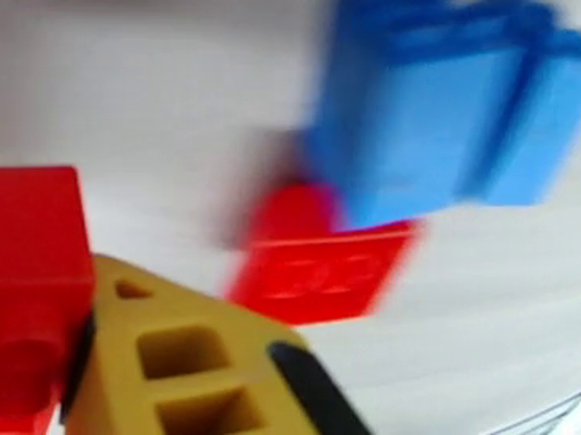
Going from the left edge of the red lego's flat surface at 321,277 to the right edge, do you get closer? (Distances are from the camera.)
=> No.
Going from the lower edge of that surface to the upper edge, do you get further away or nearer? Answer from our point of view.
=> Nearer.
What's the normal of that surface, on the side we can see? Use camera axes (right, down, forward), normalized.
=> [0.29, 0.65, -0.70]
